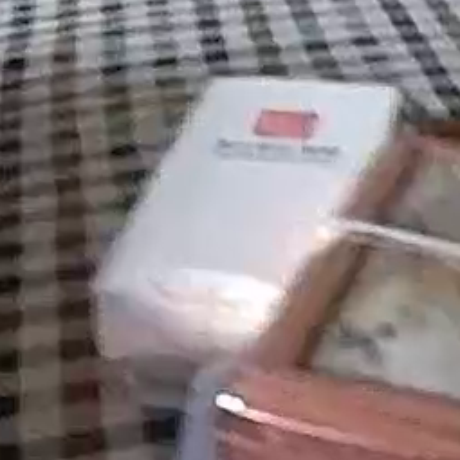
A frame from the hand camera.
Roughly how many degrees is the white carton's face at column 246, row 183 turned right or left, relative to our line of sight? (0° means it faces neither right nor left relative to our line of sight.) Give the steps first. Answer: Normal (right, down, forward): (-0.05, -0.83, -0.55)
Result: Left by 4 degrees
